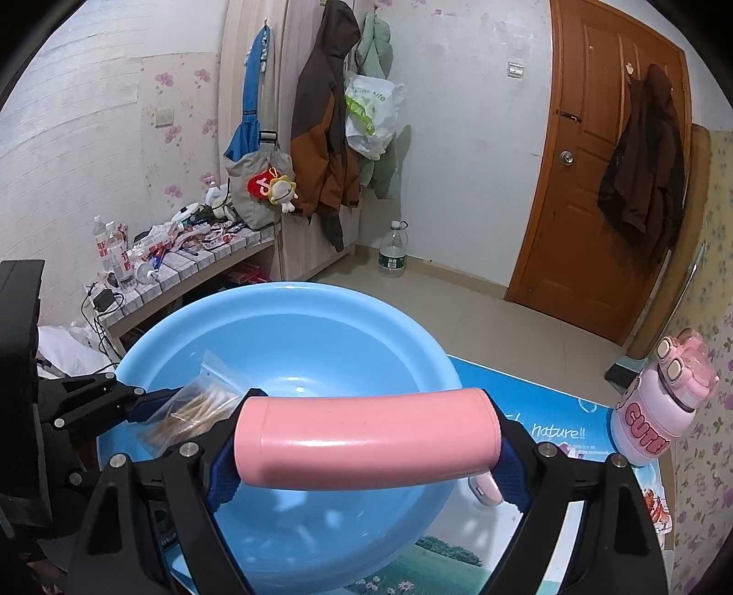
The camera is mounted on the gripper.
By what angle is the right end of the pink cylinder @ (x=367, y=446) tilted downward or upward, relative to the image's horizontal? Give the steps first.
Ends: right (x=499, y=427); left (x=234, y=444)
Result: 4 degrees upward.

